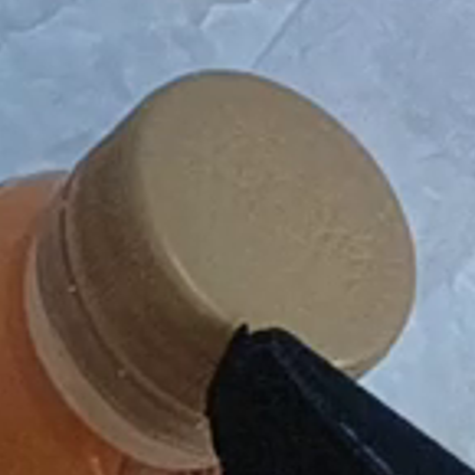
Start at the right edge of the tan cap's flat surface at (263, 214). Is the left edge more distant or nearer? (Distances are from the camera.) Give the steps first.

Normal (right, down, forward): x=0.56, y=-0.45, z=-0.70
Result: Nearer.

